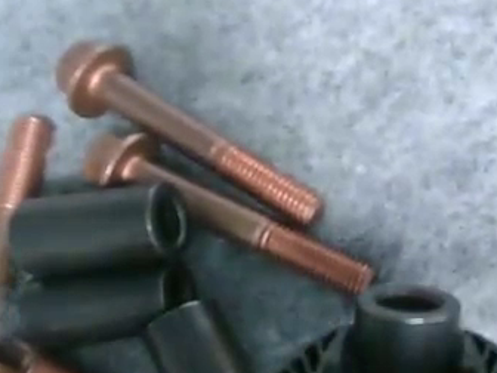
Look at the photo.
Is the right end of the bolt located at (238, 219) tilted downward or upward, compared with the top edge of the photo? down
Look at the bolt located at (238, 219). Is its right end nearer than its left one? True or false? true
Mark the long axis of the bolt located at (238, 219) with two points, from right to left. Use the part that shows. (366, 289) and (94, 140)
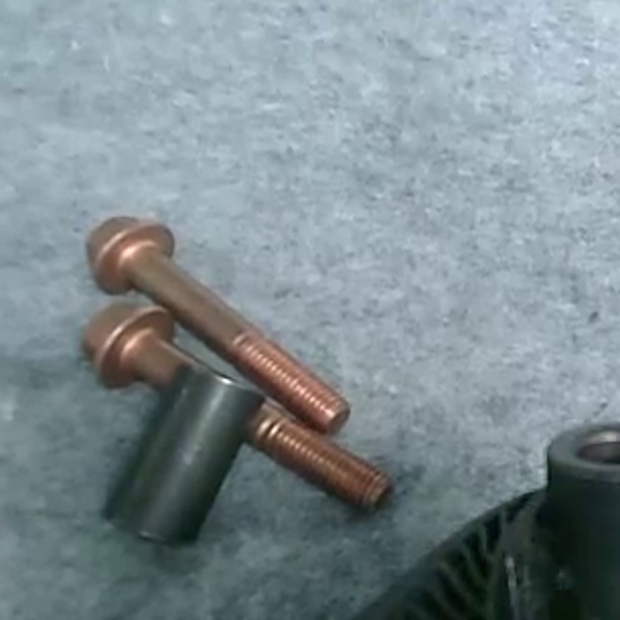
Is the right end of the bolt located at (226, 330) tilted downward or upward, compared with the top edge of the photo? down
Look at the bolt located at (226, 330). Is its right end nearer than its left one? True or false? true
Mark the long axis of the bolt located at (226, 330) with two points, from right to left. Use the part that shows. (342, 423) and (97, 227)
